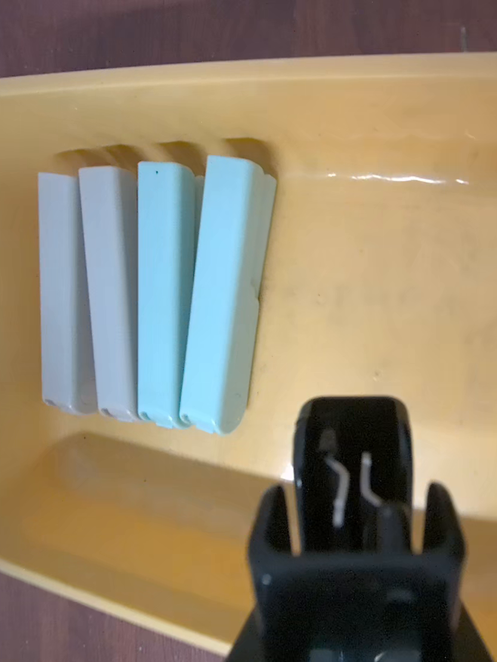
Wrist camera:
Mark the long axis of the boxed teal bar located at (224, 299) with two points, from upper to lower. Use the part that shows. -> (239, 158) and (210, 433)
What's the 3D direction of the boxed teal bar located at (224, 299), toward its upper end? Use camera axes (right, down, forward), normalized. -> (0.12, -0.98, -0.15)
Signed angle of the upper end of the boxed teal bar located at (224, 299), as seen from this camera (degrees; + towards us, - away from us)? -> 5
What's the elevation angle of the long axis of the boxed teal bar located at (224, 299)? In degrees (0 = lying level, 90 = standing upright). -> 1 deg.
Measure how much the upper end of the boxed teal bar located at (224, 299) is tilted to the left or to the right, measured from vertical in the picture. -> To the right by 6 deg.
